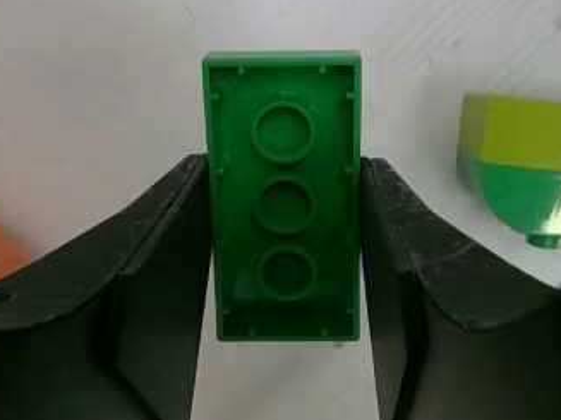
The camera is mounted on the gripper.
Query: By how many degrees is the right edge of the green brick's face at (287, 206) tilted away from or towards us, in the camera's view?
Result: Towards by 5°.
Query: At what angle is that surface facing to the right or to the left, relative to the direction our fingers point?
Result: Left by 3°.
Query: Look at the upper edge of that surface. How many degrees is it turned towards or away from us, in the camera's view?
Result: Towards by 19°.
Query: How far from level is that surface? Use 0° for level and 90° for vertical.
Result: 6°.
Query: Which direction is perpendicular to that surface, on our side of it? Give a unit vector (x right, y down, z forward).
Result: (-0.08, 0.33, -0.94)
